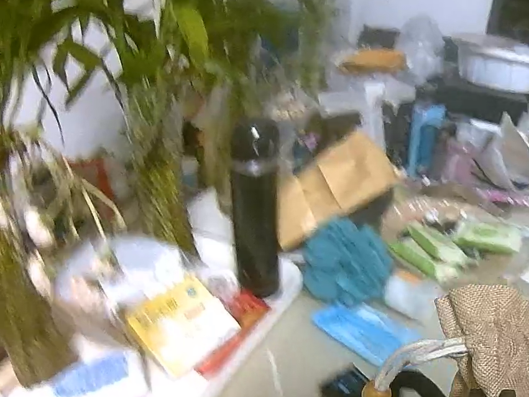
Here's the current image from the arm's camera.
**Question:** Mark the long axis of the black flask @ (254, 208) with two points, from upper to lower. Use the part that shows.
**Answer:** (254, 118) and (261, 297)

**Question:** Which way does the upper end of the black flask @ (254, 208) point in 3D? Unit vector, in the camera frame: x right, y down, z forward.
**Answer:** x=-0.04, y=-0.90, z=-0.43

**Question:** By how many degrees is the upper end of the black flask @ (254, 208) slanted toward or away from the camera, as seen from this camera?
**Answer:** toward by 28 degrees

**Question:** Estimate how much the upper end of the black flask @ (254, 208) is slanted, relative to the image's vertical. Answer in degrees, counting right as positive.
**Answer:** -2

